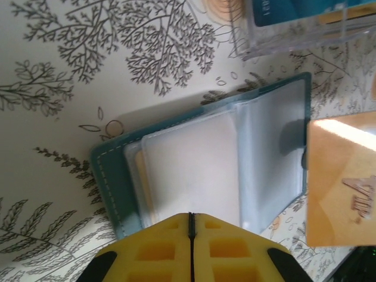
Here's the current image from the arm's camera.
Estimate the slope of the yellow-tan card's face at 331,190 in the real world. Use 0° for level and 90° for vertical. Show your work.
Normal (right, down, forward): [0.06, 0.28, -0.96]
Up: [0.59, 0.22, -0.78]
Result: 33 degrees

